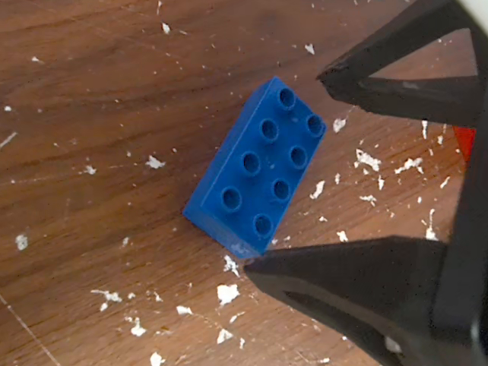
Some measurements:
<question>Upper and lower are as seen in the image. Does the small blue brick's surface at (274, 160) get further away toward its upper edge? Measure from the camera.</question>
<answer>Yep.</answer>
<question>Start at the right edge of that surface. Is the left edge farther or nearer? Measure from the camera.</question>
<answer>Nearer.</answer>
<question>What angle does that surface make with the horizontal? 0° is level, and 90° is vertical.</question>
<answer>3°.</answer>
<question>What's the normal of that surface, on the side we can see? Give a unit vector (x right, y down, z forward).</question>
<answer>[0.46, -0.13, -0.88]</answer>
